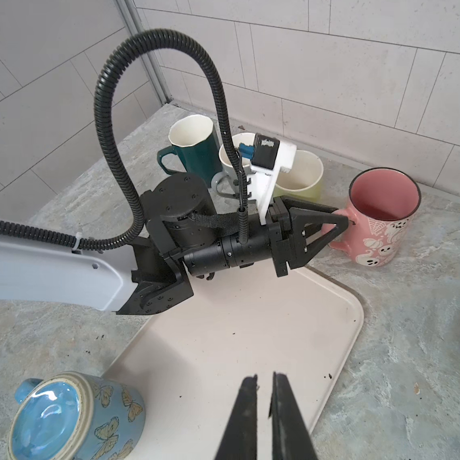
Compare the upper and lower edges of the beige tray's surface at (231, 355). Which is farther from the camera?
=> The upper edge.
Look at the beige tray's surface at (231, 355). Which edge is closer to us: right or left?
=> The right edge.
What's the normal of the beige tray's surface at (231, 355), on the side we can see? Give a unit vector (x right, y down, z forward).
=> [-0.24, -0.57, -0.79]
